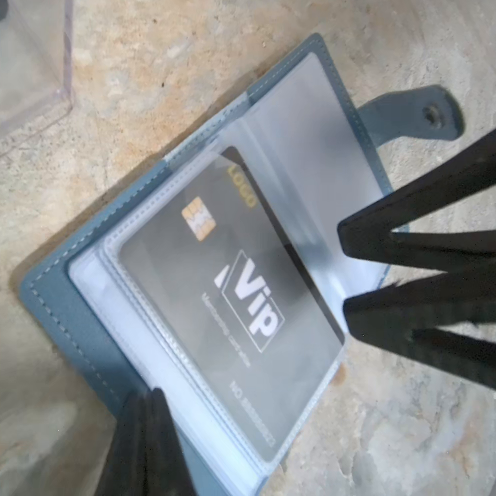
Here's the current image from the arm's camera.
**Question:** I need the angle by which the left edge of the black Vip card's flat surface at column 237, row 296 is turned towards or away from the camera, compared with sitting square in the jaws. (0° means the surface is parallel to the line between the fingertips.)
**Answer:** 24° towards

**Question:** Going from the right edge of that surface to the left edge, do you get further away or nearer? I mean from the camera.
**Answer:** nearer

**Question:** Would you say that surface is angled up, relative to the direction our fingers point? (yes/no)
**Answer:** yes

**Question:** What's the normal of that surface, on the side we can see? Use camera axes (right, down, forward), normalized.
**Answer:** (0.67, -0.02, -0.74)

